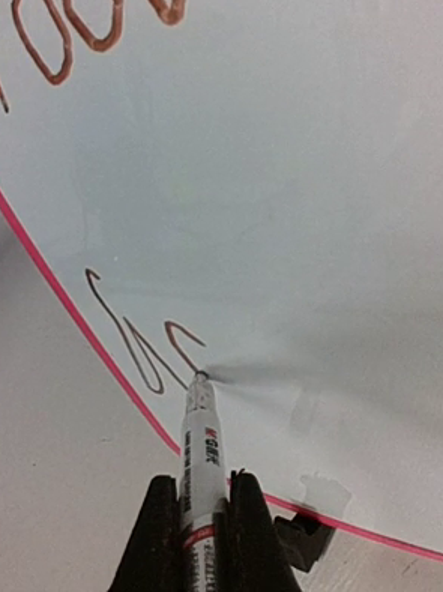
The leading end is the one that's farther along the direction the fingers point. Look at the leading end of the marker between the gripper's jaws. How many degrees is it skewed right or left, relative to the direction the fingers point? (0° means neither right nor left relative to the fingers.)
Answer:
0 degrees
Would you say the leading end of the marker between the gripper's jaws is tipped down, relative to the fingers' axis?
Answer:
yes
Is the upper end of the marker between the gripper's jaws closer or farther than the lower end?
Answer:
farther
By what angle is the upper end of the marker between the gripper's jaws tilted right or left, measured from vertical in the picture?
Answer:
0 degrees
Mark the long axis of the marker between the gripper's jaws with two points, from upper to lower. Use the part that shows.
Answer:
(203, 371) and (203, 591)
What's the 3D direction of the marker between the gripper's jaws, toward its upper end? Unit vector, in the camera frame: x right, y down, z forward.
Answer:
[-0.03, -0.27, 0.96]
